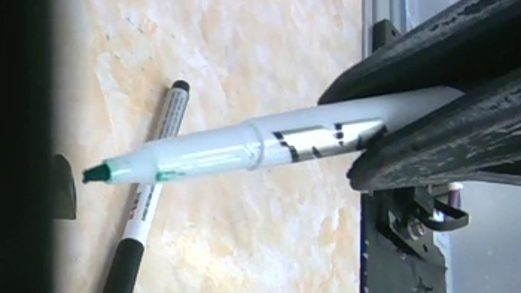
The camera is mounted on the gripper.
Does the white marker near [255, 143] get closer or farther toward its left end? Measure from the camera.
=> closer
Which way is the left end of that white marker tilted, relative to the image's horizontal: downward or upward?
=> down
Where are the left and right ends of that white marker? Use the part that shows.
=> [83, 179] and [461, 101]
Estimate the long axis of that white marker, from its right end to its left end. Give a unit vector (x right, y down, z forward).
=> x=-0.86, y=0.16, z=-0.48
